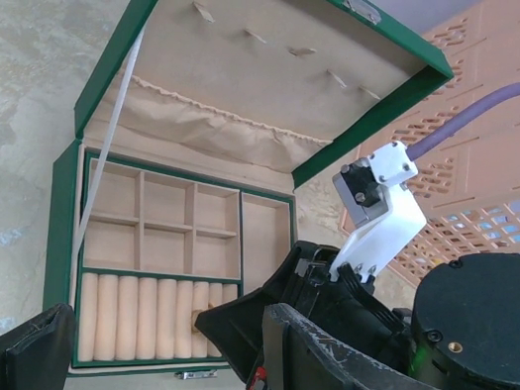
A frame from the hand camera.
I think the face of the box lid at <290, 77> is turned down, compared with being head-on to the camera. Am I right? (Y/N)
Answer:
Y
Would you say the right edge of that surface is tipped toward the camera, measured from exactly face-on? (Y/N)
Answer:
N
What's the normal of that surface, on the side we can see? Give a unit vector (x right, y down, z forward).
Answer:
(0.23, 0.85, -0.48)
